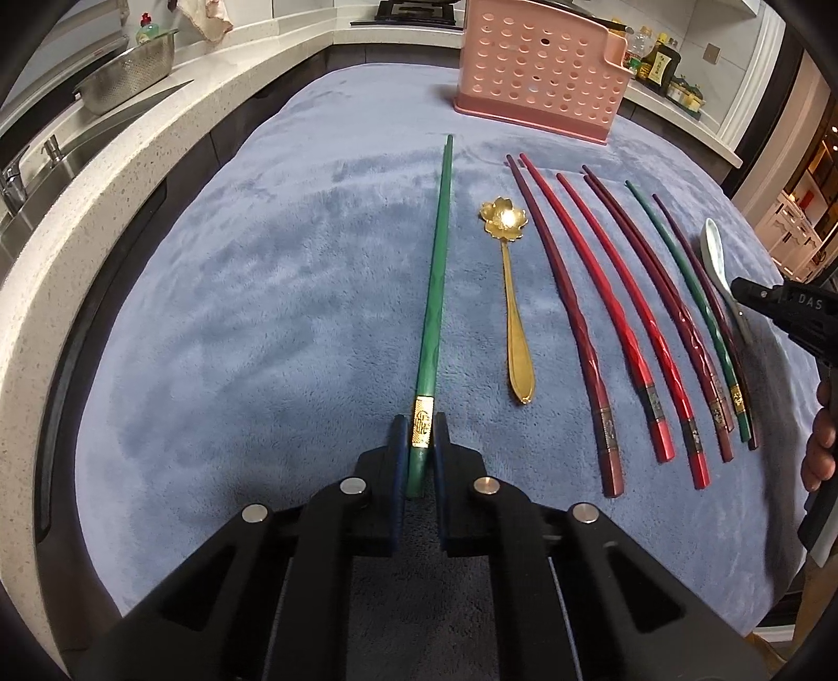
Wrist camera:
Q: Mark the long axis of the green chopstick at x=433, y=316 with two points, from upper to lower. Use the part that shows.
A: x=449, y=134 and x=414, y=497
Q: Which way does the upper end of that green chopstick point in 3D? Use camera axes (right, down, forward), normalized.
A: (0.10, -0.87, 0.48)
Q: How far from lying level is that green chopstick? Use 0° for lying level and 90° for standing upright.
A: 1 degree
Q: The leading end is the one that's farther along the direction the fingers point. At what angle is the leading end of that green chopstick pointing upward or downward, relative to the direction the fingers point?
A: 46 degrees upward
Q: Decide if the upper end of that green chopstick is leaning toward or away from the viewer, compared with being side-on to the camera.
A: Away from the viewer
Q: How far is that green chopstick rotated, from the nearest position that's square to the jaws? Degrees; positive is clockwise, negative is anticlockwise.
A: 8
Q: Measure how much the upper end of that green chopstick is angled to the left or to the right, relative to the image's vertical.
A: 6 degrees to the right
